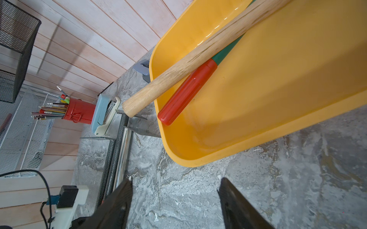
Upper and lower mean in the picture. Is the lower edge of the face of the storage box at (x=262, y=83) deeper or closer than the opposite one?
closer
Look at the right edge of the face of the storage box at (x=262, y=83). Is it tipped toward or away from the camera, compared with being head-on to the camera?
toward
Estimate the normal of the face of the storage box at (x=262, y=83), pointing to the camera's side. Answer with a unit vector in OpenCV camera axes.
(-0.58, -0.26, -0.77)
